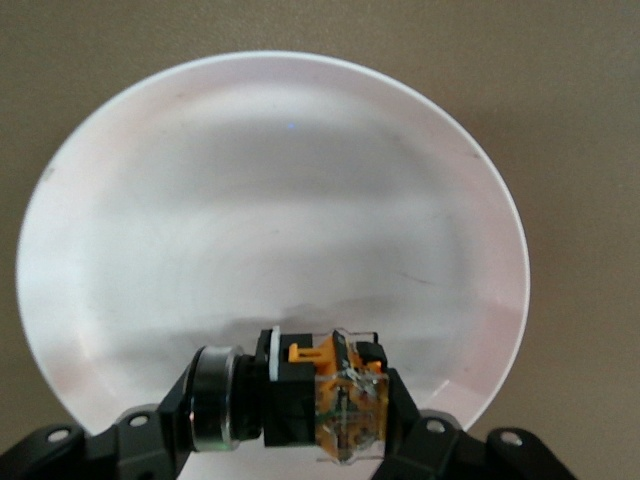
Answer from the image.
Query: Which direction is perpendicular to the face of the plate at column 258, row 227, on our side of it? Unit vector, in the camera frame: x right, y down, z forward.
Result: (0.04, 0.35, -0.94)
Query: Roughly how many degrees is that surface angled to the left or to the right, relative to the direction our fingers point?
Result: 2 deg right
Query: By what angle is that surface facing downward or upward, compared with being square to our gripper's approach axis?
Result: 14 deg down
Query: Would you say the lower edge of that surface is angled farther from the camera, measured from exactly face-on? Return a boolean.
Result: true
